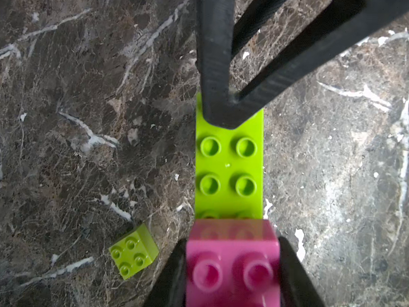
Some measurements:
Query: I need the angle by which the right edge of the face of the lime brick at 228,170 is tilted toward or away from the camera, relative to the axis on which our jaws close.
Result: 0 deg
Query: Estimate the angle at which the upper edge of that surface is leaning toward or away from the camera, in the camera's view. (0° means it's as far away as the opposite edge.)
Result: toward by 7 deg
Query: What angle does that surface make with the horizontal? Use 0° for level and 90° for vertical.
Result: 5 deg
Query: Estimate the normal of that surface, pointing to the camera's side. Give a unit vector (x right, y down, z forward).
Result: (-0.10, 0.05, -0.99)
